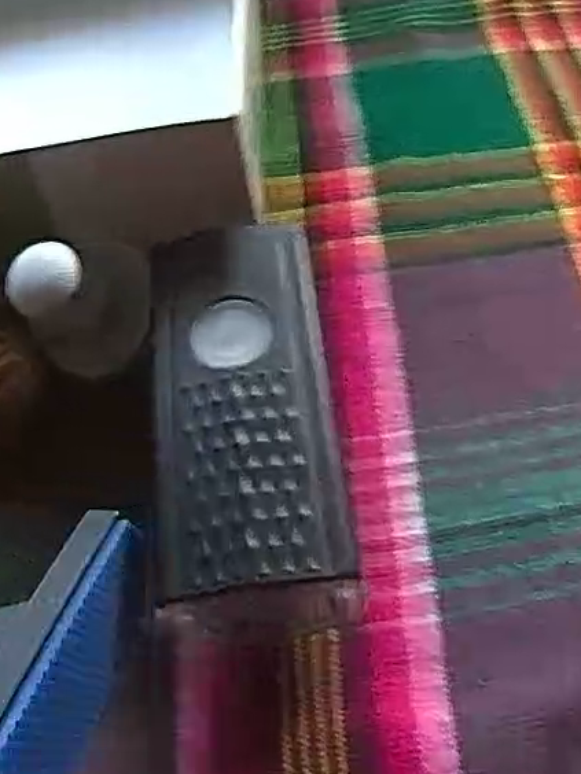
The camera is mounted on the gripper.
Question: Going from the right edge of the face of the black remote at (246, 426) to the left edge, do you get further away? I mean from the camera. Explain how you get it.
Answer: Normal (right, down, forward): x=-0.16, y=-0.55, z=-0.82
Result: Yes

